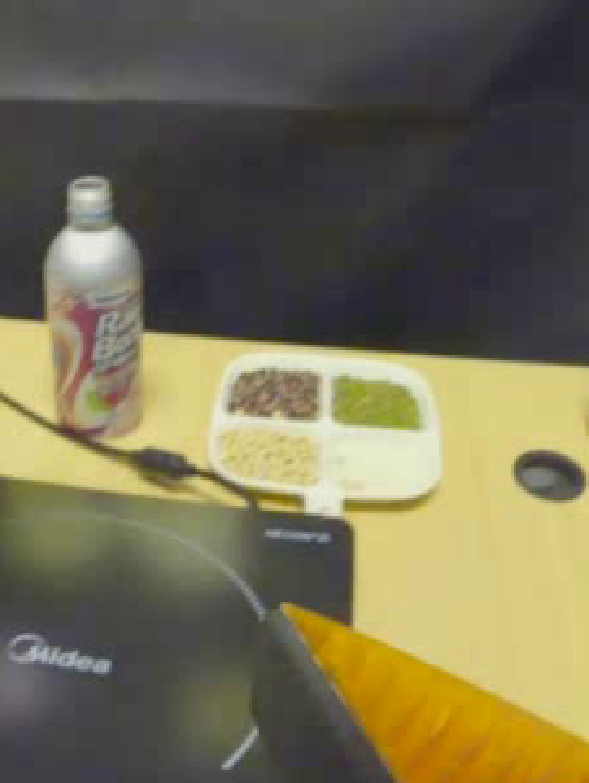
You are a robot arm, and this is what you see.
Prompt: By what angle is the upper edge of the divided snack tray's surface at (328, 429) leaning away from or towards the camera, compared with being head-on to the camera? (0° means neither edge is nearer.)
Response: away from the camera by 51 deg

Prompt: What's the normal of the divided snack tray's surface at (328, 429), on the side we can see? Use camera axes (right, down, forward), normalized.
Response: [0.06, -0.81, -0.59]

